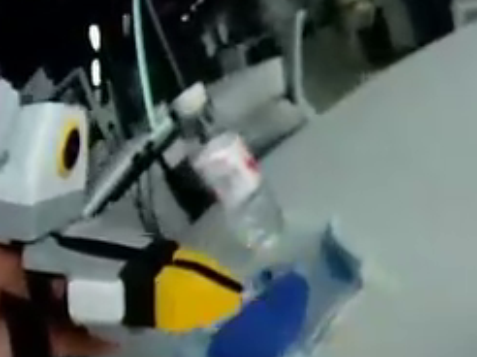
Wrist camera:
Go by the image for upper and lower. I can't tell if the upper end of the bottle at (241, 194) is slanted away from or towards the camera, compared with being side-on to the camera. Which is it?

towards

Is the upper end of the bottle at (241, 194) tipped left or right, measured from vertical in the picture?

left

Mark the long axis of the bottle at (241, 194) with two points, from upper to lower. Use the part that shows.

(212, 138) and (274, 248)

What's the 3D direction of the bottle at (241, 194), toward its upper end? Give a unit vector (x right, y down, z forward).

[-0.50, -0.80, -0.32]

